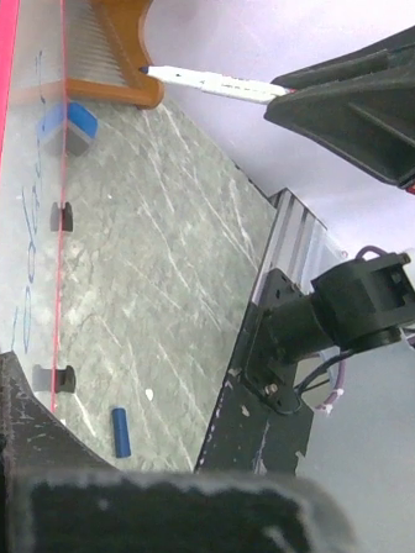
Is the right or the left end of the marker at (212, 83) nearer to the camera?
Left

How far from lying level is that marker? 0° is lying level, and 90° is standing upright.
27 degrees

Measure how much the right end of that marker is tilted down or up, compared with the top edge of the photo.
Down by 11 degrees

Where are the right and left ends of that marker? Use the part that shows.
(290, 99) and (140, 69)

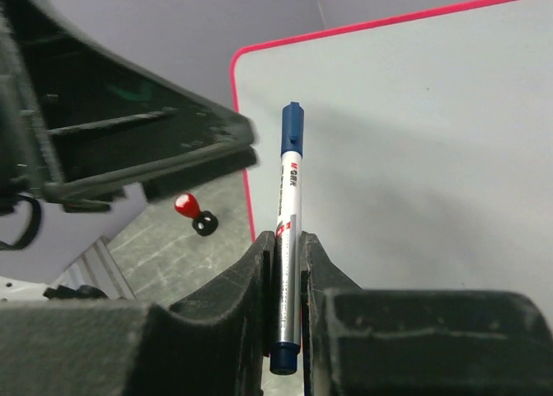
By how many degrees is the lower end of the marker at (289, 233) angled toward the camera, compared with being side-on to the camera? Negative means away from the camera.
44

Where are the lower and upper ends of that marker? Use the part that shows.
(285, 374) and (292, 102)

